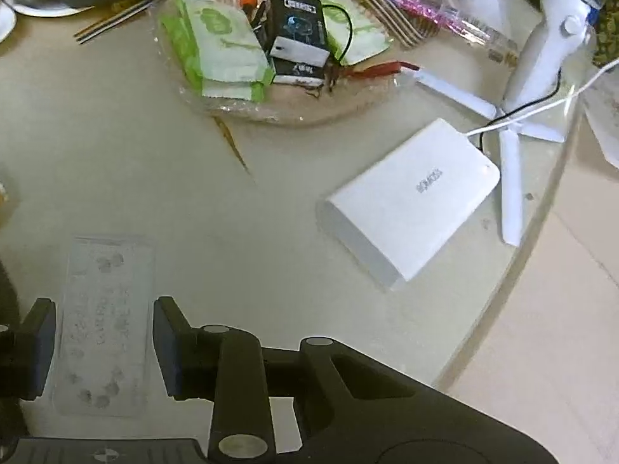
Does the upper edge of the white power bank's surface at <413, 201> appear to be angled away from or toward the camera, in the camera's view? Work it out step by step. Normal (right, down, forward): [0.27, -0.54, -0.79]
Result: Away
